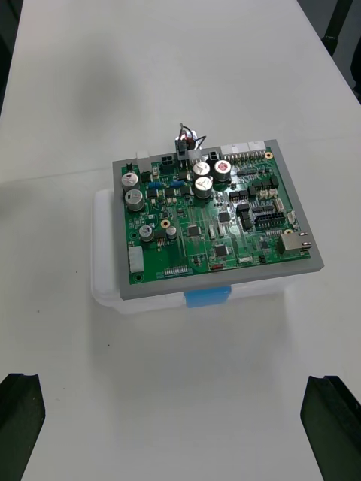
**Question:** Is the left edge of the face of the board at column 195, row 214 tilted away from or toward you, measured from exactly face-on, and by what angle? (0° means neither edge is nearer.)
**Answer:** 0°

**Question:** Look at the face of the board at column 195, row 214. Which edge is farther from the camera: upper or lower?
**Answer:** the upper edge

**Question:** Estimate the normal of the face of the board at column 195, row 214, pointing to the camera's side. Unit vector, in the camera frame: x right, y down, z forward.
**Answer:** [-0.04, -0.43, -0.90]

